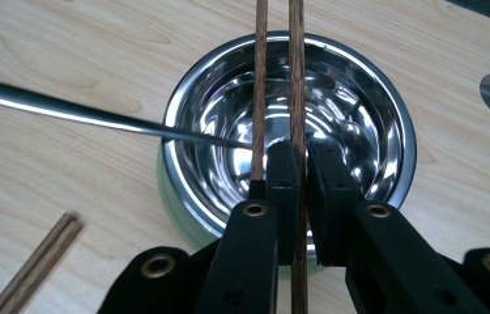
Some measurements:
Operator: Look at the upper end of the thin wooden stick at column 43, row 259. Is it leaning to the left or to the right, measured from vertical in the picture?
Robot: to the right
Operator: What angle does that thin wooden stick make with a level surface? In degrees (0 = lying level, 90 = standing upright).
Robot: 1°
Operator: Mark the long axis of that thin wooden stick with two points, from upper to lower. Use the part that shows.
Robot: column 75, row 216 and column 2, row 313
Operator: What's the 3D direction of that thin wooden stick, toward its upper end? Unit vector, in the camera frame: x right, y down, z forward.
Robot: [0.45, -0.84, 0.31]
